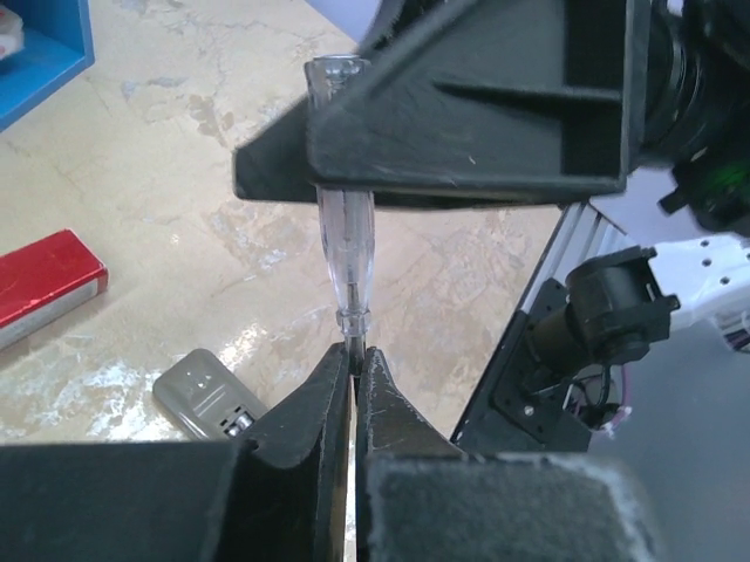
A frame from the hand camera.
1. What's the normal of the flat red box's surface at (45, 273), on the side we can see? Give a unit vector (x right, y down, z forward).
x=0.40, y=-0.49, z=-0.78
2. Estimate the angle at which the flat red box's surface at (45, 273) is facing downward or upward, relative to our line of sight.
30 degrees up.
